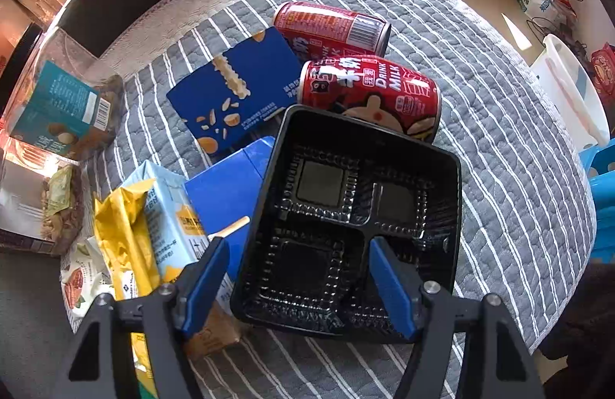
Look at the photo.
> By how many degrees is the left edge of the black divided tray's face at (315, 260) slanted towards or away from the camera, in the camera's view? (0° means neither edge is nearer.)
towards the camera by 9°
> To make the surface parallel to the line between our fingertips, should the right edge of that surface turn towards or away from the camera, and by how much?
turn it towards the camera by 3°
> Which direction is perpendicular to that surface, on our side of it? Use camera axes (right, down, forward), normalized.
x=0.12, y=-0.19, z=-0.97
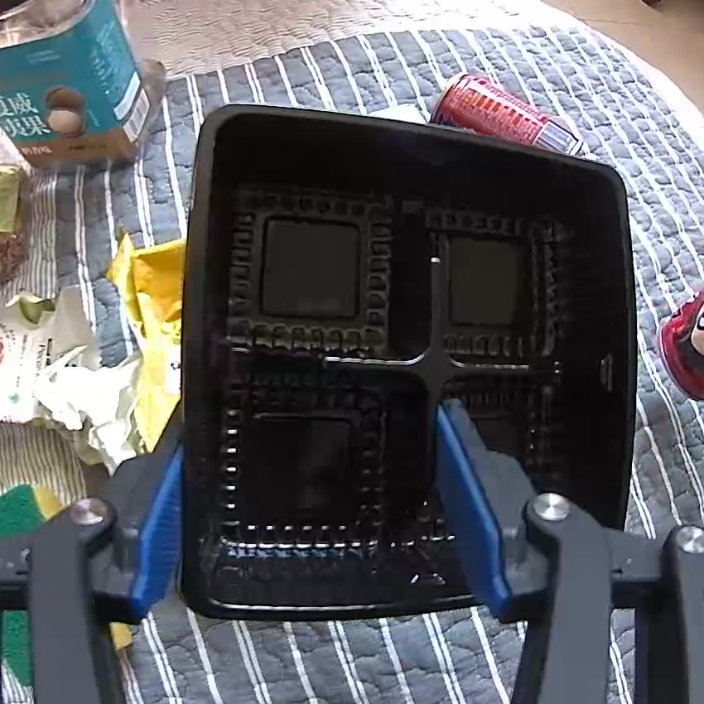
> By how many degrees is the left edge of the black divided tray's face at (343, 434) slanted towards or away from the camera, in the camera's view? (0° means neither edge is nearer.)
towards the camera by 9°
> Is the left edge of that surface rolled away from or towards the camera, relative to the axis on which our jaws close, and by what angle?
towards the camera by 5°
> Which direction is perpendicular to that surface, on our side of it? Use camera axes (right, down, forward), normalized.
x=0.17, y=-0.02, z=-0.98
